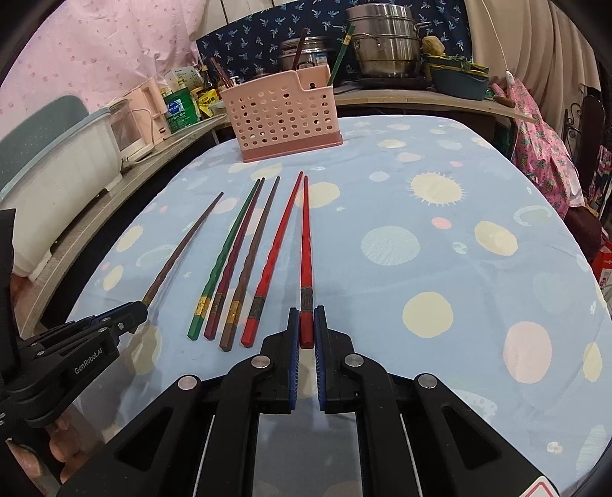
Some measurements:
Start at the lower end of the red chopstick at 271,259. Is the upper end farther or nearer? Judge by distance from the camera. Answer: farther
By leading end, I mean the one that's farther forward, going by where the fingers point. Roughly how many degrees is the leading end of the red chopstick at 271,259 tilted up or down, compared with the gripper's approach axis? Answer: up by 32 degrees
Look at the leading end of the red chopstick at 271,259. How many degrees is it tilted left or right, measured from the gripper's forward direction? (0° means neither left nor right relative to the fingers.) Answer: right by 9 degrees
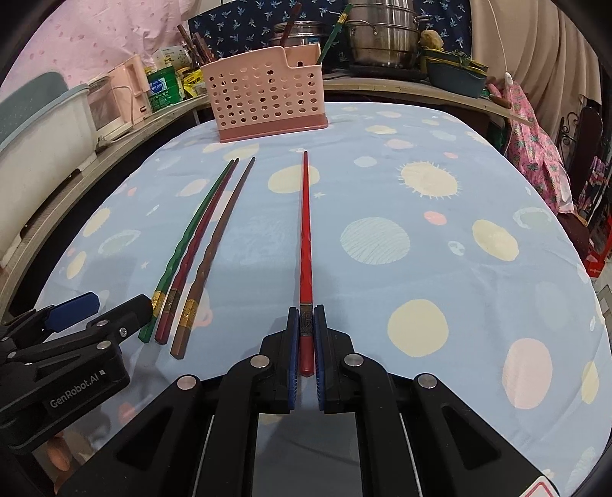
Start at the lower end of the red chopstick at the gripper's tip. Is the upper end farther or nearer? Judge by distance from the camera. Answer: farther
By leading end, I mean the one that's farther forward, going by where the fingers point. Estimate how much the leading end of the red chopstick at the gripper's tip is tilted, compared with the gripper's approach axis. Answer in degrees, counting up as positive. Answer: 33
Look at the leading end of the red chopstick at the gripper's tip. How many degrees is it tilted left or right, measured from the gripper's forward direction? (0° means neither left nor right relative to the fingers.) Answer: left by 1 degree
